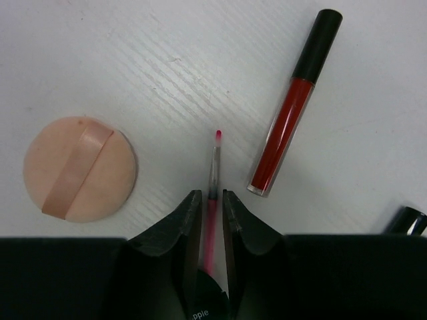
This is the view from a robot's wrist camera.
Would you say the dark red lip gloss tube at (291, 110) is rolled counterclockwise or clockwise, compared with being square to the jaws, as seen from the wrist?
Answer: CW
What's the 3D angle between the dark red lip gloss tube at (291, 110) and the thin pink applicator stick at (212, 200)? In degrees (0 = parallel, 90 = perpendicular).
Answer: 18°
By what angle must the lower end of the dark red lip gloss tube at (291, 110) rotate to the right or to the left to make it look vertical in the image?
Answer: turn it 23° right
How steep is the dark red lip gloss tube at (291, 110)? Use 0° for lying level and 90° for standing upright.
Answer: 1°
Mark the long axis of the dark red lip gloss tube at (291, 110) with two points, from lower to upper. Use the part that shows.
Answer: (255, 194) and (333, 10)
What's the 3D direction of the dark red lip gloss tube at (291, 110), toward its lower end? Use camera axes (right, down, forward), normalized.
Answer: x=-0.37, y=0.92, z=0.10
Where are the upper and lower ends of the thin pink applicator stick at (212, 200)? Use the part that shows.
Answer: (217, 130) and (207, 275)
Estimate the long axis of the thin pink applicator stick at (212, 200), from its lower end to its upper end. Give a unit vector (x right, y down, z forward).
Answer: x=0.07, y=-0.99, z=-0.07
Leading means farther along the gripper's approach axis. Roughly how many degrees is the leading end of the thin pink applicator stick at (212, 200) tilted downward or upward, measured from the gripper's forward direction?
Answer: 45° up
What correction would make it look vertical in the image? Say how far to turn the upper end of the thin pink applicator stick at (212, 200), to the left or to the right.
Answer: turn it 4° left
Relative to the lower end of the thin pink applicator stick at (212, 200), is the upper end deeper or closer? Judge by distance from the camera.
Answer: closer
